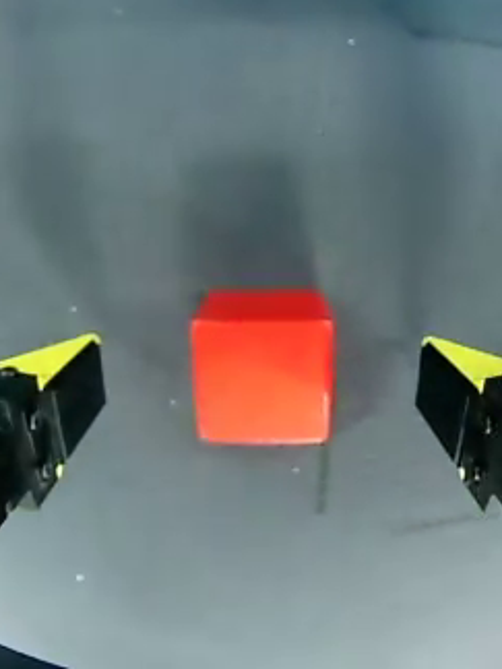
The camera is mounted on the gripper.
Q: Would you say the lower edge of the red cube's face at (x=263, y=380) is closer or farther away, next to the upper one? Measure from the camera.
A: Farther away.
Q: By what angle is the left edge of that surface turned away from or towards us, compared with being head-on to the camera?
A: Away by 2°.
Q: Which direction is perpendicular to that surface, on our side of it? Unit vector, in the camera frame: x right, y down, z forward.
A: x=-0.06, y=0.32, z=-0.95
